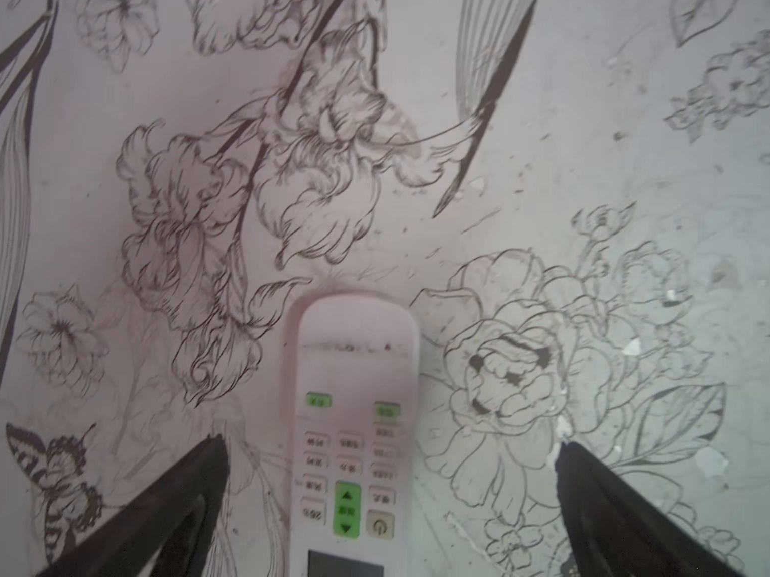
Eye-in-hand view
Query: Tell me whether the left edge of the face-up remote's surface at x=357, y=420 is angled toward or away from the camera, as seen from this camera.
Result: away
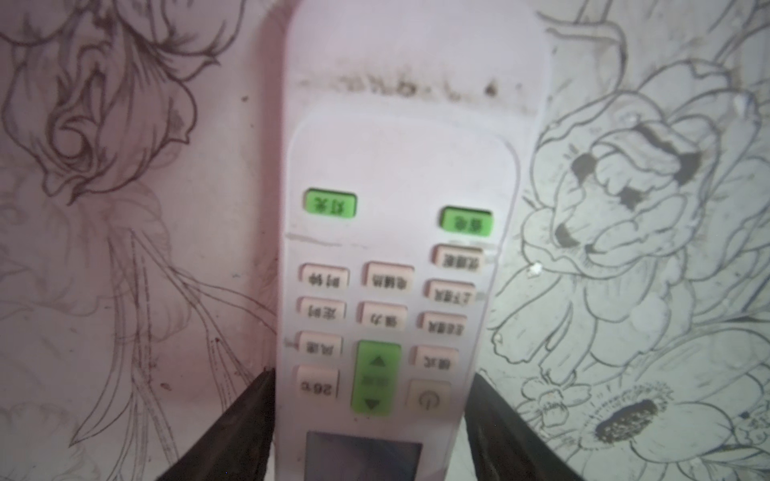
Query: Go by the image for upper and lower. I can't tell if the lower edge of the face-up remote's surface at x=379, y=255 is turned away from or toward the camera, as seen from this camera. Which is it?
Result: away
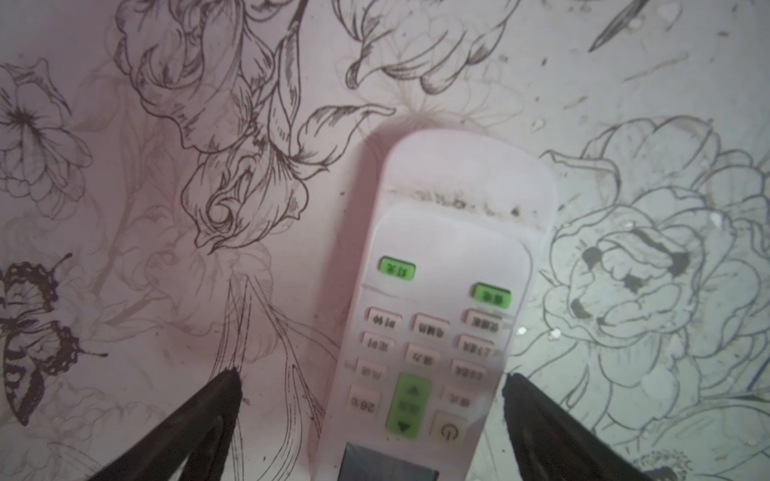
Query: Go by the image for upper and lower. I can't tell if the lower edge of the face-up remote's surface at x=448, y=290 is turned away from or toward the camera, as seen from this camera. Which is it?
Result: away
